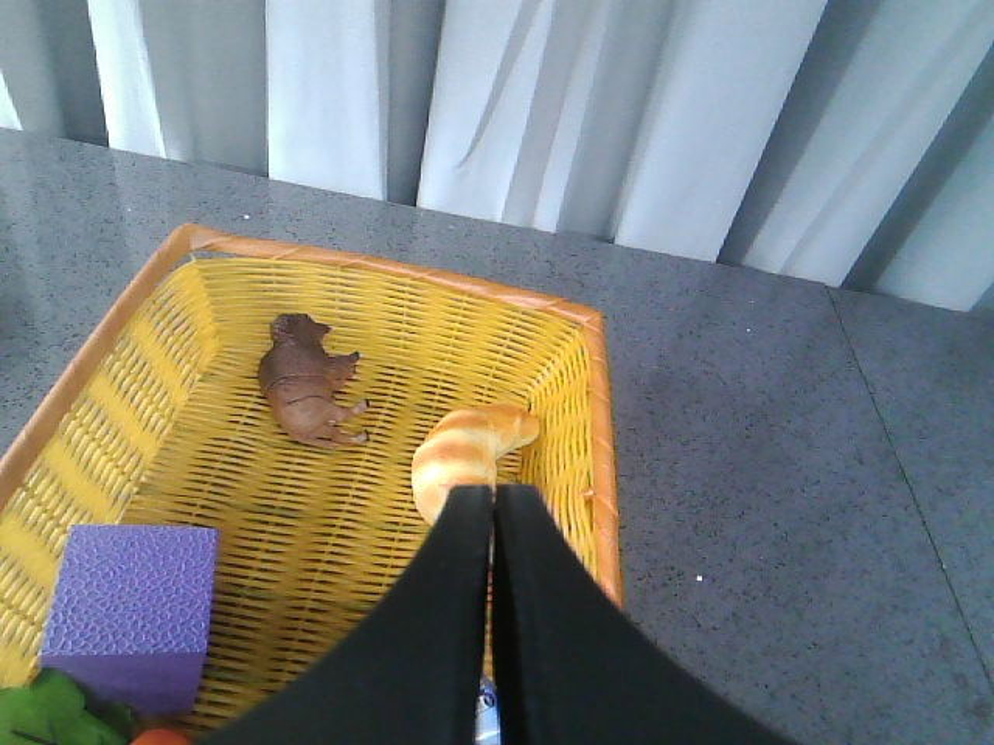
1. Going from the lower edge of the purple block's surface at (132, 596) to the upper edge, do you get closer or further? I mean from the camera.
Further.
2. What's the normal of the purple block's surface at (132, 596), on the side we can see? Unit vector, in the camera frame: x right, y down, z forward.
x=0.33, y=-0.70, z=-0.63
